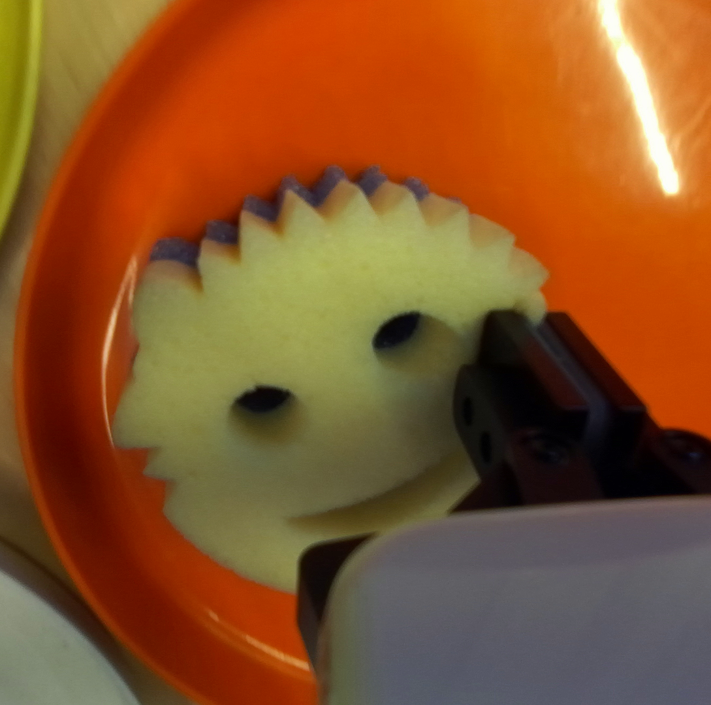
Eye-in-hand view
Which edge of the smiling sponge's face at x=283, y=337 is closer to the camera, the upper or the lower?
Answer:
Upper
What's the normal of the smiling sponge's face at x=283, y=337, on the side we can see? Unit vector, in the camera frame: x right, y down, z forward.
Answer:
[0.16, 0.46, -0.87]
